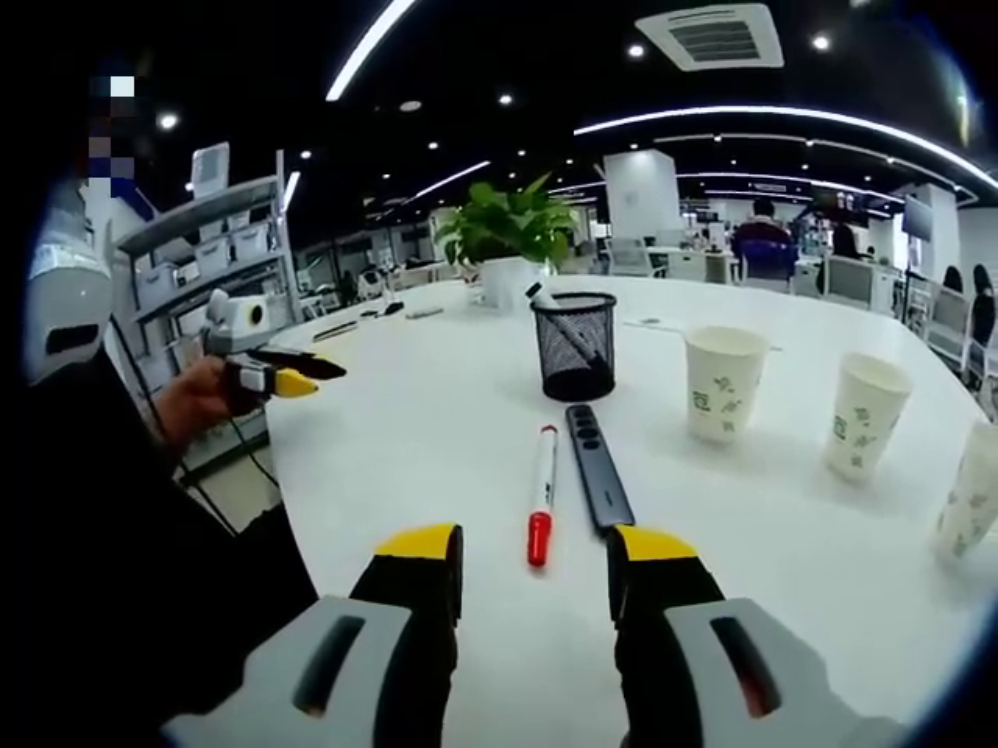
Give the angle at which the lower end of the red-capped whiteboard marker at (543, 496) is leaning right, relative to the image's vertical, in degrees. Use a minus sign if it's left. -6
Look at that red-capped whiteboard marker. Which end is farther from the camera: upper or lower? Upper
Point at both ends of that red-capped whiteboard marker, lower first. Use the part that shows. (536, 566) and (550, 425)
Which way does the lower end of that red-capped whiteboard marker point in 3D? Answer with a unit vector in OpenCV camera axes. x=-0.18, y=0.41, z=-0.89
